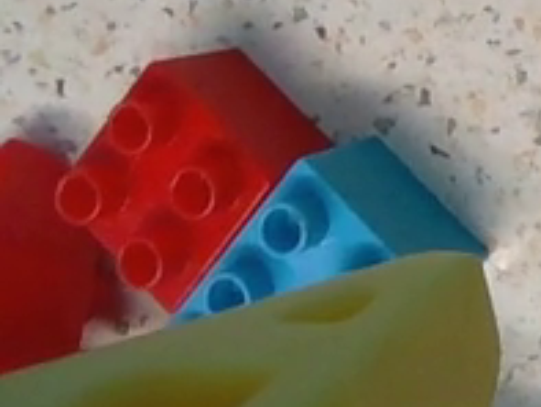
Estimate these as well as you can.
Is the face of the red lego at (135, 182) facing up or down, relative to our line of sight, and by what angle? Down by 14°.
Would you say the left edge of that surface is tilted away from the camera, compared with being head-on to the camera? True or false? True.
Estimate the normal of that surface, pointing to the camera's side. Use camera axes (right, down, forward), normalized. x=-0.61, y=0.20, z=-0.76
